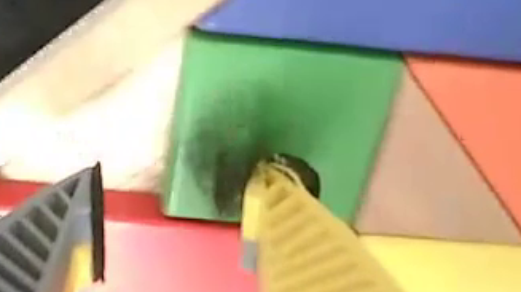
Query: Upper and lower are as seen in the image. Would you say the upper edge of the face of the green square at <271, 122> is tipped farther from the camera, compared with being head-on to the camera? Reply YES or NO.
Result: NO
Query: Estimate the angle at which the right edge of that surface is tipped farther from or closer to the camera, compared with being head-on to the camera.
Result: farther by 12 degrees
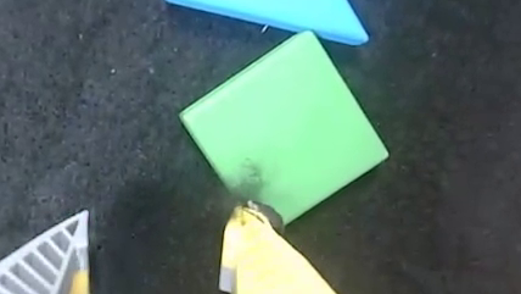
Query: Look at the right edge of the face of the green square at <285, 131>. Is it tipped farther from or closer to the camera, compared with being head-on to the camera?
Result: farther
